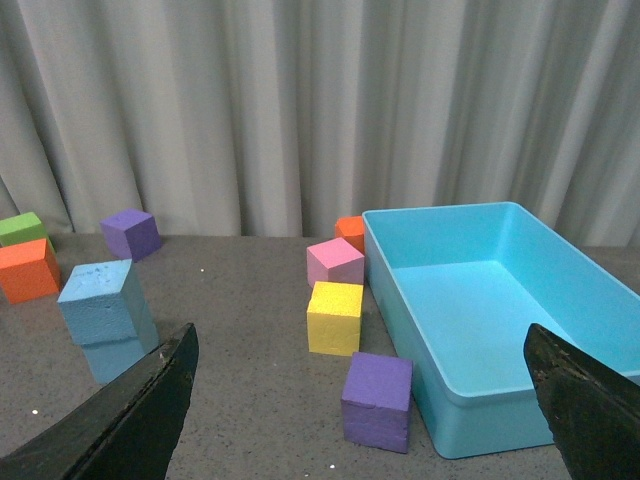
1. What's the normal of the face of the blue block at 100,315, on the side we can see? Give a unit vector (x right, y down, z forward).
x=0.24, y=0.53, z=-0.81
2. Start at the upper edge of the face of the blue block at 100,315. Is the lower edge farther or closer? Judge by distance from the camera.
farther
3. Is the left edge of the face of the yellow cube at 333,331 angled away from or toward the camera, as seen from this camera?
away
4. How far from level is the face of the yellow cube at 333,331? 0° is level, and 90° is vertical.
87°
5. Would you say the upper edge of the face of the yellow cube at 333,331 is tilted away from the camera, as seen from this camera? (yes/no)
no
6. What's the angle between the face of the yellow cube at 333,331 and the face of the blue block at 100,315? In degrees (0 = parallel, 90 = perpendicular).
25°
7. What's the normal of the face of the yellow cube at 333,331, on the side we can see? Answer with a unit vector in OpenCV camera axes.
x=-0.19, y=0.54, z=-0.82
